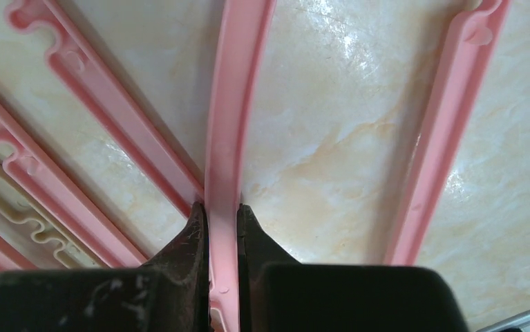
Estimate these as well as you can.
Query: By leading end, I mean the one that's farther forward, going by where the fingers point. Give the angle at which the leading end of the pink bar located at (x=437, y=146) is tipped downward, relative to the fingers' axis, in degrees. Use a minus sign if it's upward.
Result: -75
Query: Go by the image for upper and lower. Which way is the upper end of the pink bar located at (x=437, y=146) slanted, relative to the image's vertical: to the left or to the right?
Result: Right.
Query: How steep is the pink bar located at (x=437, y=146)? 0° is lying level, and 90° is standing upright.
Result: 0°.
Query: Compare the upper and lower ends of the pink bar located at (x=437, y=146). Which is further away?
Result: Lower.
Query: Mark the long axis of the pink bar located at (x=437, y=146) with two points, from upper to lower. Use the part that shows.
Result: (x=484, y=0) and (x=398, y=268)
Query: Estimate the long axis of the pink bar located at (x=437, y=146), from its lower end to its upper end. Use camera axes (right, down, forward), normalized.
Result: x=-0.05, y=-0.82, z=-0.57
